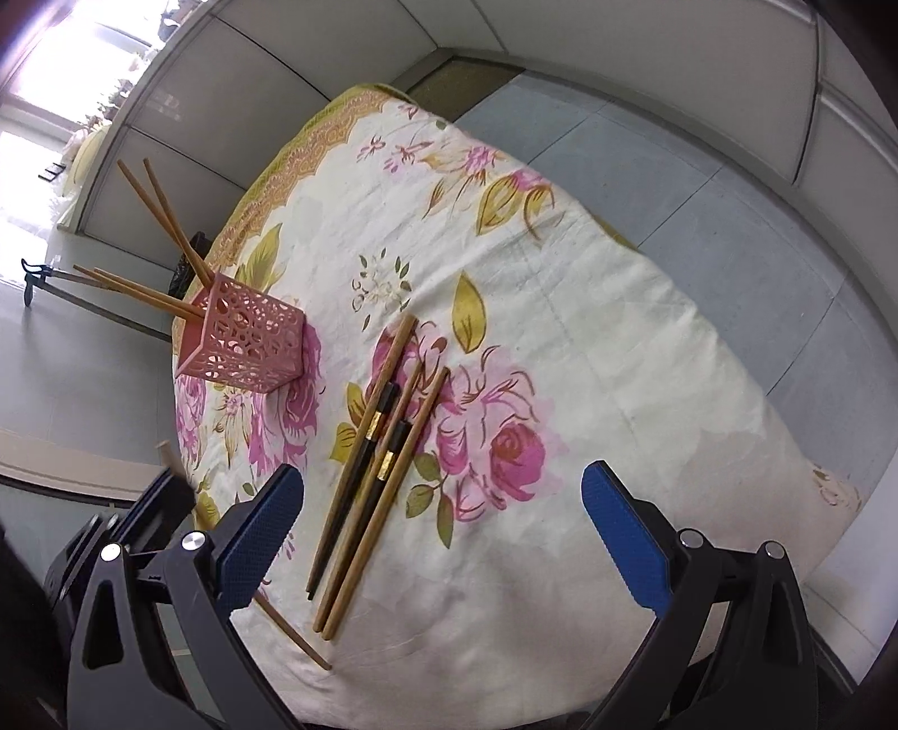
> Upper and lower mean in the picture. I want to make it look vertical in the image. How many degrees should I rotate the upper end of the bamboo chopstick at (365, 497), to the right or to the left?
Turn it 20° to the left.
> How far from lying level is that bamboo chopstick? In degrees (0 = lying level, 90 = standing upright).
0°.
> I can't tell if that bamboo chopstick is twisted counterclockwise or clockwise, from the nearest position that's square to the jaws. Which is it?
Clockwise.
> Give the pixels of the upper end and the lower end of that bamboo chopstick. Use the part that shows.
(417, 359) and (317, 632)
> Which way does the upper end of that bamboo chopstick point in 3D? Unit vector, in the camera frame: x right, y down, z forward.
[0.37, -0.93, 0.05]
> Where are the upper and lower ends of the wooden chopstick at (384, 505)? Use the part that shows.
(445, 367) and (325, 640)
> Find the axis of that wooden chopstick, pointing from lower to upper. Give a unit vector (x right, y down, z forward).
[0.40, -0.92, 0.03]
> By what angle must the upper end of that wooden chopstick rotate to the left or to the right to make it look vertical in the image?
Turn it 24° to the left.
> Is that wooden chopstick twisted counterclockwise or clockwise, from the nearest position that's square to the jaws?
Clockwise.
